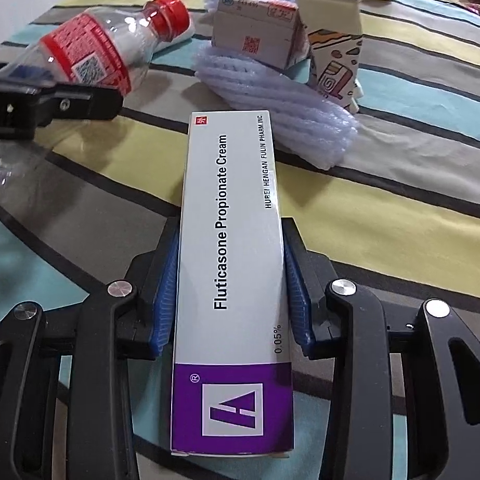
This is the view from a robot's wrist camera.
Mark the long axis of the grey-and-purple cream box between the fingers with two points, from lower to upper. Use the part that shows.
<233, 456> and <228, 111>
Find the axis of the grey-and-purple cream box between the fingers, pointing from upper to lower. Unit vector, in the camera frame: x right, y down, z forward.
x=0.03, y=0.91, z=-0.42
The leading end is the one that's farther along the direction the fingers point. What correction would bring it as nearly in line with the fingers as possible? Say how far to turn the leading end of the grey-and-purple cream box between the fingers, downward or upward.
turn it downward by 34°
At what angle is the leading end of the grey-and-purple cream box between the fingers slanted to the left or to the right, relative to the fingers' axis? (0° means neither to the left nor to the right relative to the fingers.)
to the left by 1°
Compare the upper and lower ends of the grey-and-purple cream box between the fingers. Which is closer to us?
the lower end
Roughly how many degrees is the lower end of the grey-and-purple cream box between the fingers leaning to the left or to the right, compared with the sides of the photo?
to the right by 1°
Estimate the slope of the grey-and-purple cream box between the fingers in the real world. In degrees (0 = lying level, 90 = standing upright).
1°
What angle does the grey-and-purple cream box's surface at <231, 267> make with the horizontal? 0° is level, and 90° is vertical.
2°
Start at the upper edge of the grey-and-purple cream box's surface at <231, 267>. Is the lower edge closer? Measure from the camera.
yes
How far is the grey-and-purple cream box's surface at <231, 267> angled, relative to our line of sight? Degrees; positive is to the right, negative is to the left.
-3
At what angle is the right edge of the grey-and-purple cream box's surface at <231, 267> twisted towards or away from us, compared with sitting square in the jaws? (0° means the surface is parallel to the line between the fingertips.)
towards us by 4°
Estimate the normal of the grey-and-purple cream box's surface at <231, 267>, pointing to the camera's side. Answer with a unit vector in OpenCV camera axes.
x=-0.03, y=-0.41, z=-0.91
